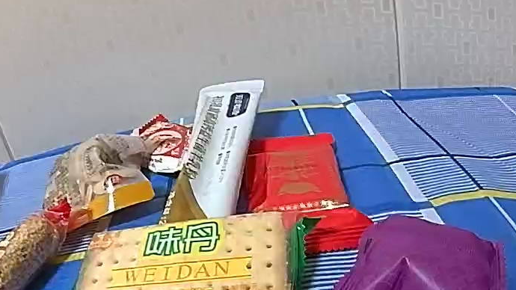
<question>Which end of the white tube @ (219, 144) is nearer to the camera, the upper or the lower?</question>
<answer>Lower</answer>
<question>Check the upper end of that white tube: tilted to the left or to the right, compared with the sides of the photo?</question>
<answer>Right</answer>
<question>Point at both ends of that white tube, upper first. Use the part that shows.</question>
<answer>(235, 74) and (203, 216)</answer>
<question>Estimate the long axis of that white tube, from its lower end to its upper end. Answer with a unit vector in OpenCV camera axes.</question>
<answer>(0.06, -0.54, 0.84)</answer>
